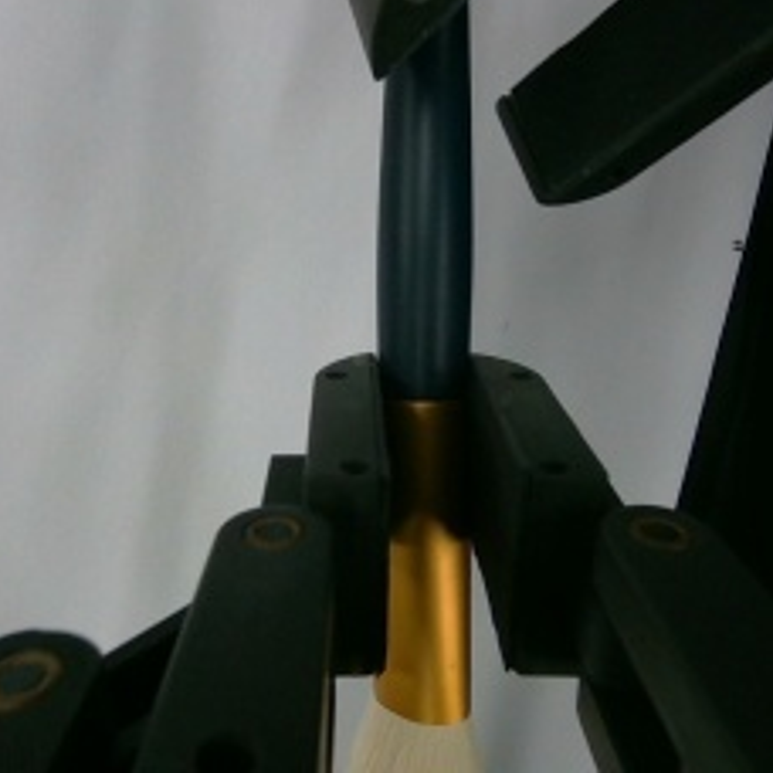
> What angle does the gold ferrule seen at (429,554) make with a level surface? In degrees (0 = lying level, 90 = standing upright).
3°
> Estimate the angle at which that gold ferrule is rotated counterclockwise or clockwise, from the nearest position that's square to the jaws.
0°
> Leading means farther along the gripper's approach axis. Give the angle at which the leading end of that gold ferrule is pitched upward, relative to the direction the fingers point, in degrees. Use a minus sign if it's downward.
74
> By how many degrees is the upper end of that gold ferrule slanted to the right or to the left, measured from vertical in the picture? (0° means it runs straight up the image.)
0°
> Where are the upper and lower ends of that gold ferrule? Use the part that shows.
(429,401) and (429,722)
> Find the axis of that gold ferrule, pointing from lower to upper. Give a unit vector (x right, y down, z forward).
[0.00, -1.00, -0.06]
